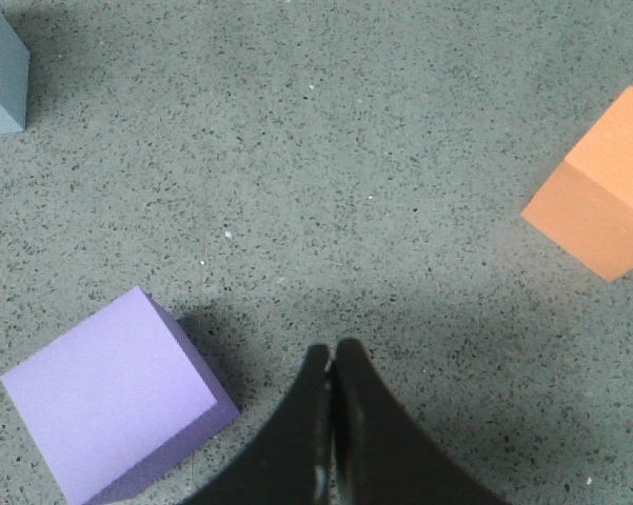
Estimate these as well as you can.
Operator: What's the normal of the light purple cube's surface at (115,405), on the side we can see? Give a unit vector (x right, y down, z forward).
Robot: [0.00, -0.34, -0.94]
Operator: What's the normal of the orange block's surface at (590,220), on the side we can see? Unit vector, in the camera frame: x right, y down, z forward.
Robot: [-0.70, 0.67, -0.23]
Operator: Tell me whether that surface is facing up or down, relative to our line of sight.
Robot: down
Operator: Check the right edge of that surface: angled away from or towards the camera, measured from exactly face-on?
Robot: towards
